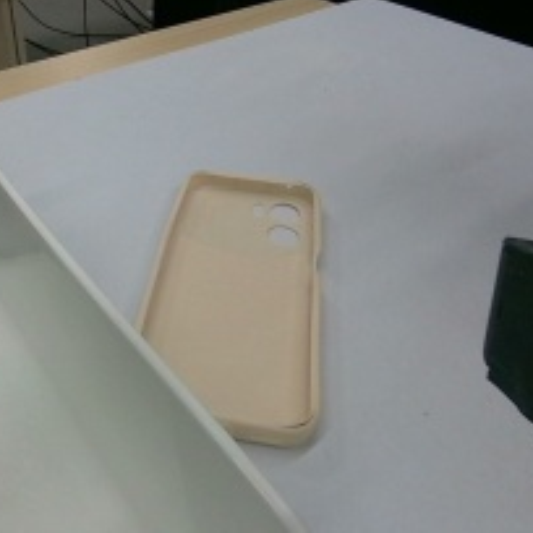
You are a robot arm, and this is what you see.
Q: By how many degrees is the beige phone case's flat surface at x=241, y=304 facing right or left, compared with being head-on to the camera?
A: 9° right.
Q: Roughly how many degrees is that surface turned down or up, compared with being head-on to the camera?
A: 44° up.
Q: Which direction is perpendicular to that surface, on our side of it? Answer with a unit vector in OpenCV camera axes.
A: [0.13, -0.73, -0.67]
